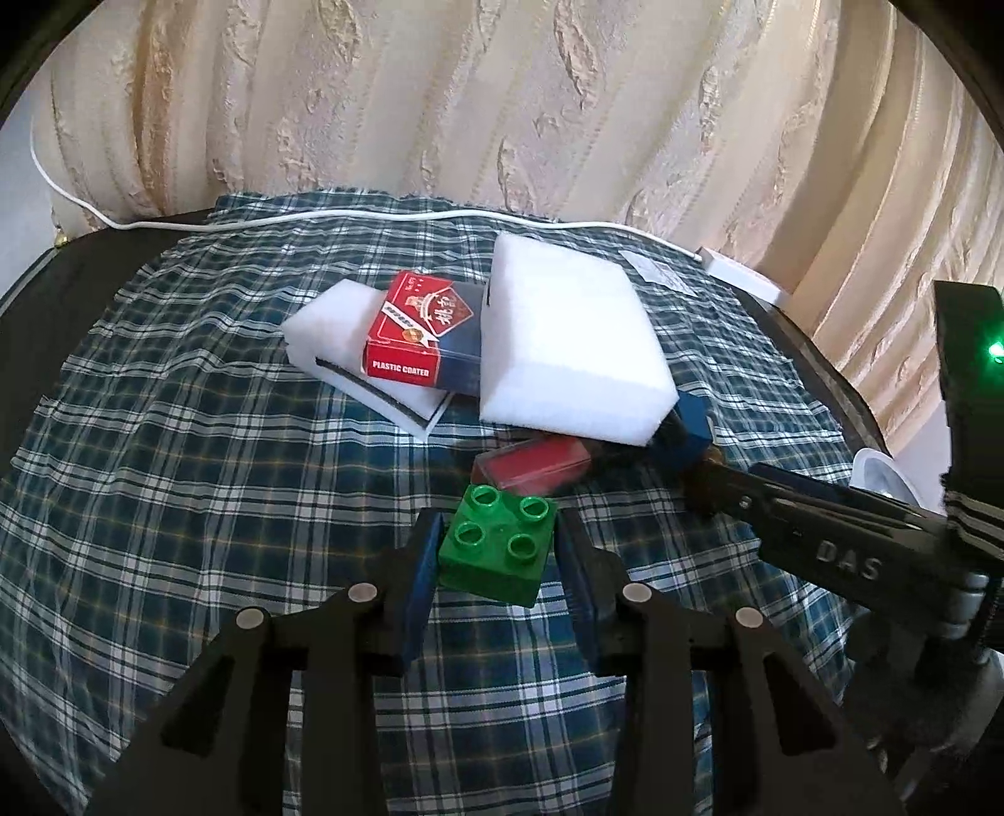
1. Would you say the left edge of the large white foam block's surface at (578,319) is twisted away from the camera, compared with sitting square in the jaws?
no
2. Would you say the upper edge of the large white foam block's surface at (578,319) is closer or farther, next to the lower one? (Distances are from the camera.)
farther
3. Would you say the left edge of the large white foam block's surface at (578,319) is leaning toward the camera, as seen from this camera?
yes
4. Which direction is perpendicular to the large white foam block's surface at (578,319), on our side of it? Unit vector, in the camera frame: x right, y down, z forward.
x=0.25, y=-0.61, z=-0.75
